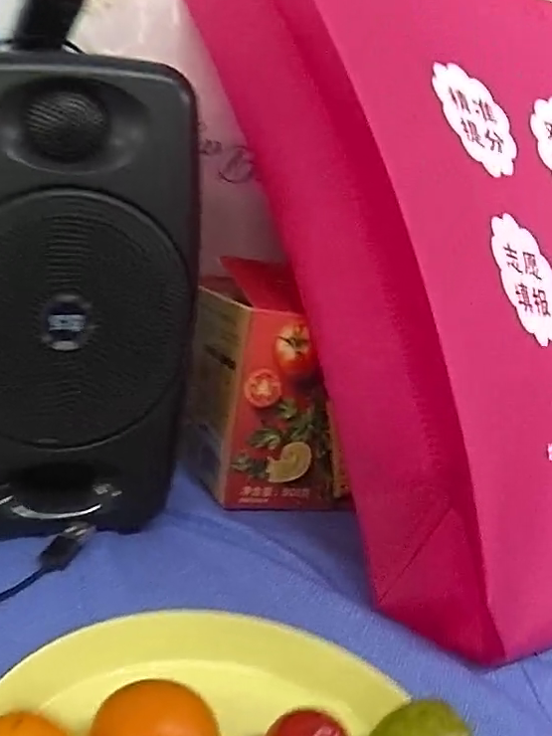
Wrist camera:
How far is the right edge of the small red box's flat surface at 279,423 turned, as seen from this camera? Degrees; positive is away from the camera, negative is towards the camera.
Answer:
24
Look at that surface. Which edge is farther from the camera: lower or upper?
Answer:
the lower edge
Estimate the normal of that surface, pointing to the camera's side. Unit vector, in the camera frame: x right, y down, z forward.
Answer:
[0.38, 0.27, -0.89]
